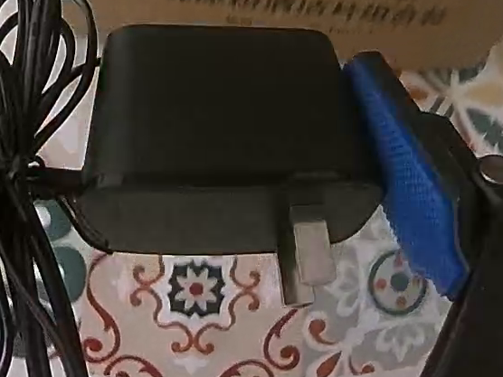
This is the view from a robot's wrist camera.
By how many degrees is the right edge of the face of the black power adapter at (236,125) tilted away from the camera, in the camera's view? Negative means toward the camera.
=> 7
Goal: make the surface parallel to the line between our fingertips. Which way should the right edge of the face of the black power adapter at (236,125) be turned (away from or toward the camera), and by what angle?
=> Turn it 1 degree away from the camera
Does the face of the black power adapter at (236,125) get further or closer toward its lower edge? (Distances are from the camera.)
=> Closer
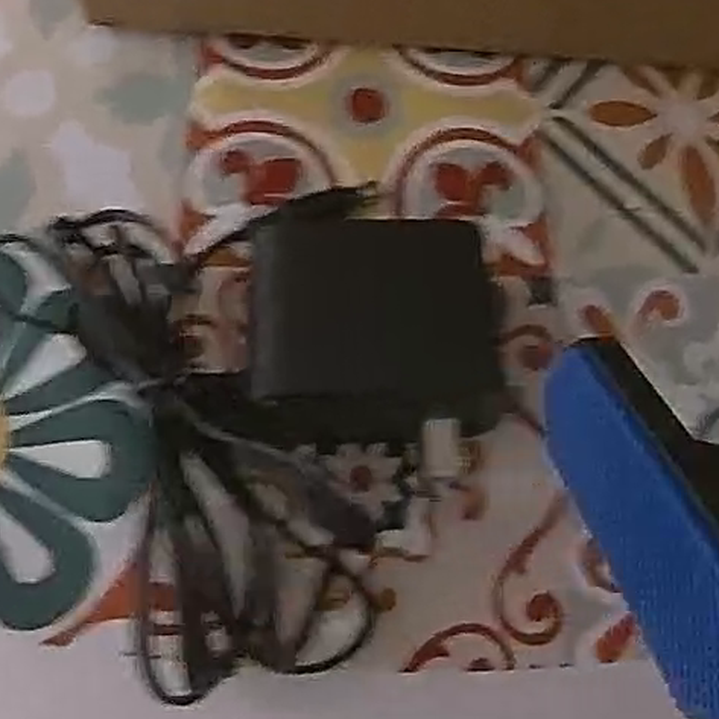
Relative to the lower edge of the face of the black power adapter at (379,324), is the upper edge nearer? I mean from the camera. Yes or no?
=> No
